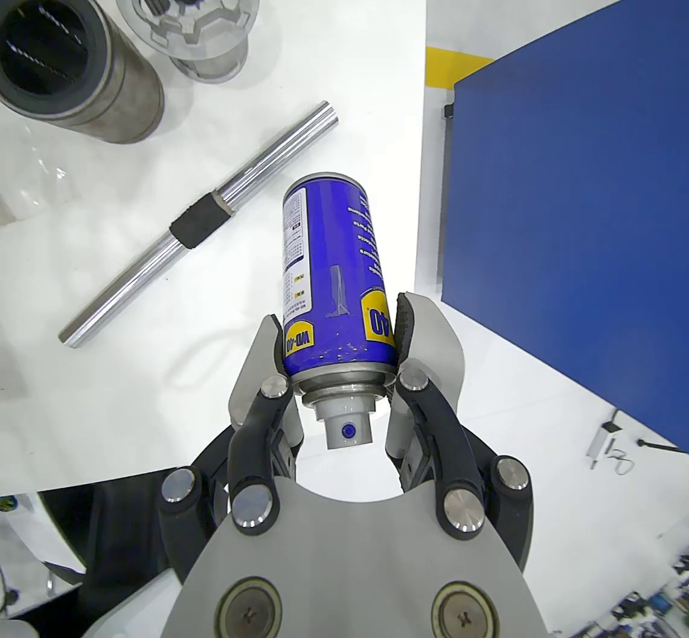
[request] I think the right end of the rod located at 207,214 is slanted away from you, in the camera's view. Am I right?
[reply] no
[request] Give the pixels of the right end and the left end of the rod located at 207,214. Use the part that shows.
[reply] 333,109 and 66,345
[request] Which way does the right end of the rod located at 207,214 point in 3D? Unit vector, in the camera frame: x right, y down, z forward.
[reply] [0.76, -0.64, -0.12]
